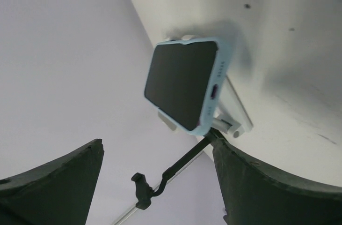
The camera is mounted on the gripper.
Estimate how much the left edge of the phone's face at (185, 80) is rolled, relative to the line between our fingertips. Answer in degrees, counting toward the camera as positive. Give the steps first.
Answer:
Normal (right, down, forward): (-0.88, -0.14, -0.44)
Line between the fingertips: (1.00, 0.00, 0.03)
Result: -64
